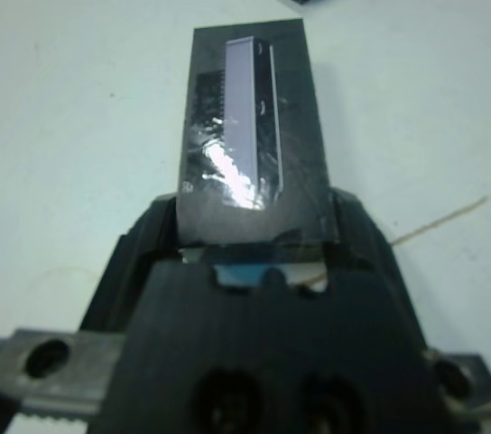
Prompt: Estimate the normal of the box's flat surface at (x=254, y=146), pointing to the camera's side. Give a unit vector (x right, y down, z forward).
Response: x=-0.14, y=-0.34, z=-0.93

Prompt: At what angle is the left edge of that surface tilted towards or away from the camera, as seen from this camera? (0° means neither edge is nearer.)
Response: 7 degrees away.

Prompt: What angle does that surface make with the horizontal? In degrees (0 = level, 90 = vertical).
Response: 3 degrees.

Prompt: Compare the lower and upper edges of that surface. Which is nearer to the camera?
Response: Lower.

